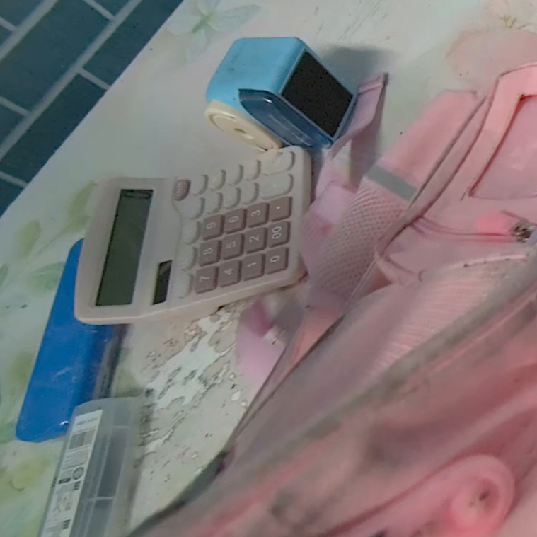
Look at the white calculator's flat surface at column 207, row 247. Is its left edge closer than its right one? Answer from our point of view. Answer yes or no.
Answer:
No
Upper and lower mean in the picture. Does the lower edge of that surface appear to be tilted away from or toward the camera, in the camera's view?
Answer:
Toward the camera
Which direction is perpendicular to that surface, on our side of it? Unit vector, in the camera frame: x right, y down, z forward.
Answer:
x=-0.62, y=-0.41, z=-0.67
